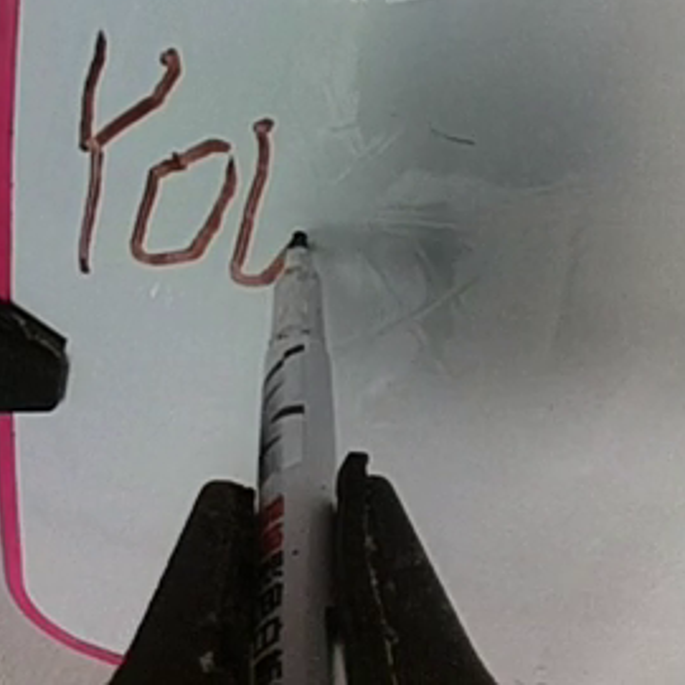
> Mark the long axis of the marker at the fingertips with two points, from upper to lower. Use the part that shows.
301,234 and 291,684
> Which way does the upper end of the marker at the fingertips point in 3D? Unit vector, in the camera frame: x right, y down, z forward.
(-0.04, -0.47, 0.88)
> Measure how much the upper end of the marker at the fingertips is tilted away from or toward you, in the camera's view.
Away by 60 deg
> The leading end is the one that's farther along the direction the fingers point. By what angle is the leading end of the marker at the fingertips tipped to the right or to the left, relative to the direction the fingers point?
Right by 1 deg
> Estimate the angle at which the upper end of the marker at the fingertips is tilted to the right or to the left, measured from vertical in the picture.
Right by 1 deg
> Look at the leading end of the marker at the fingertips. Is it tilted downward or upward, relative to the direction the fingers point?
Down
